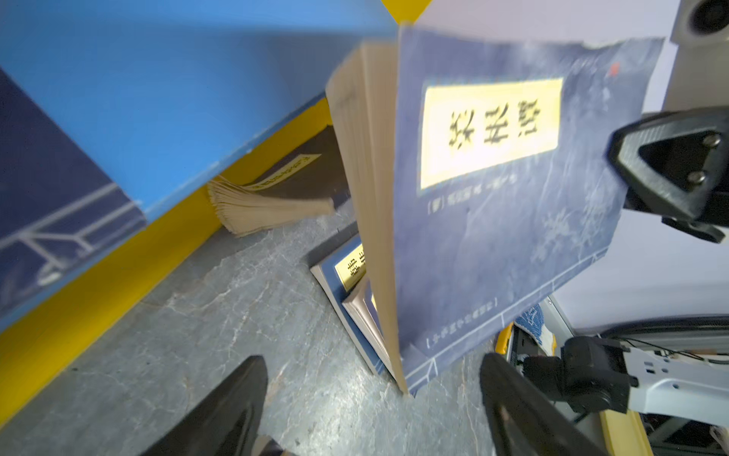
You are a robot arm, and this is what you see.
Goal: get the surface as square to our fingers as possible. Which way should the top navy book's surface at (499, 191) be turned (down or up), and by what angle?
Turn it 9° down.

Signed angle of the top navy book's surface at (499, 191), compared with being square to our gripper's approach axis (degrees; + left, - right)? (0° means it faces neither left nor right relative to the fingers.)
-30

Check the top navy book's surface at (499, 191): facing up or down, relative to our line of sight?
Down.

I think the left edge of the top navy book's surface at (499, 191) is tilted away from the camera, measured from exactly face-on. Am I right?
Nope.

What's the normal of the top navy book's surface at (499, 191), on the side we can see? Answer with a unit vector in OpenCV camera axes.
(0.50, 0.27, -0.83)

